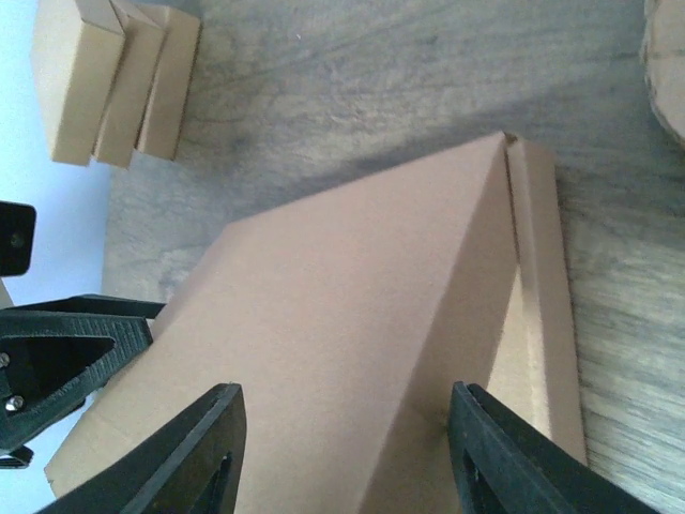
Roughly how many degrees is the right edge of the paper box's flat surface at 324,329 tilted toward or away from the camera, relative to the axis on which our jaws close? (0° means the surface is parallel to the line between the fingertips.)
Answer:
toward the camera by 36°
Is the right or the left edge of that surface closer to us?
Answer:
the right edge
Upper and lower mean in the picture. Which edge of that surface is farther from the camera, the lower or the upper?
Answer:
the upper edge
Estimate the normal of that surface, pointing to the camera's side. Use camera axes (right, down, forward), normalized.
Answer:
(-0.59, -0.65, -0.47)
